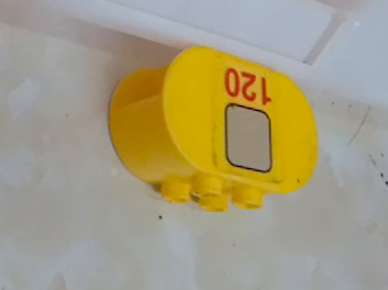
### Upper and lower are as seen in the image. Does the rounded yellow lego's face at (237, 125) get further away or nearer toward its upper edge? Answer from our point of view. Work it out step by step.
Normal (right, down, forward): x=0.60, y=-0.14, z=-0.78
Result: Further away

